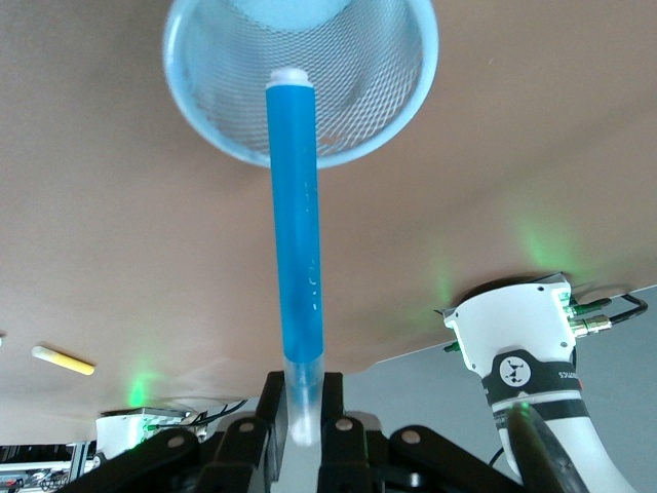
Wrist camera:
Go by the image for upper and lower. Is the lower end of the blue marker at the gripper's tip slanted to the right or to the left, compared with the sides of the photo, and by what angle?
4 degrees to the right
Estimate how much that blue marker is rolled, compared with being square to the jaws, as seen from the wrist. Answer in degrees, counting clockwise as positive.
-1
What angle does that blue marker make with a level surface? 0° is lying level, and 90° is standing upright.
39 degrees
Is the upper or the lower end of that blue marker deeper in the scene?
the lower end
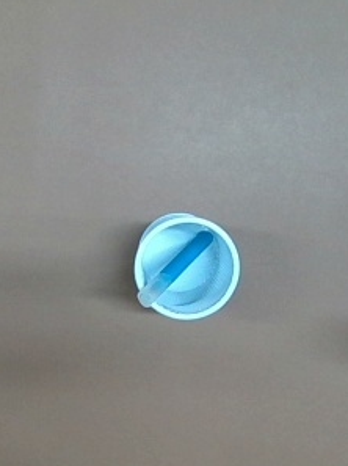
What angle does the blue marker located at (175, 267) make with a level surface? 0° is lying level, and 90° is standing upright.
49 degrees
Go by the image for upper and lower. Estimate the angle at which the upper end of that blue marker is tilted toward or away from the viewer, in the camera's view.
48 degrees away from the viewer
